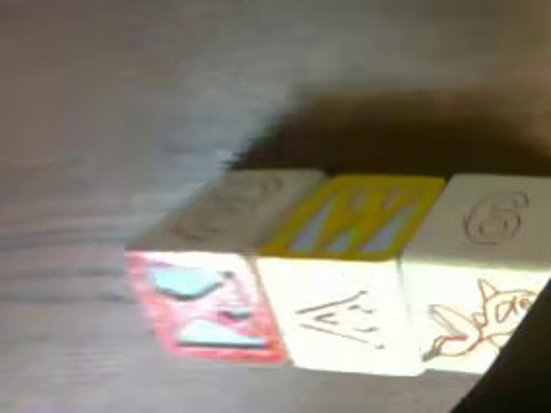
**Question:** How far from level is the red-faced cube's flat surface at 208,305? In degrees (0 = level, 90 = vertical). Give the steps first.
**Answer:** Normal (right, down, forward): (-0.56, 0.50, -0.67)
Up: (-0.53, 0.56, -0.64)
Result: 4°.

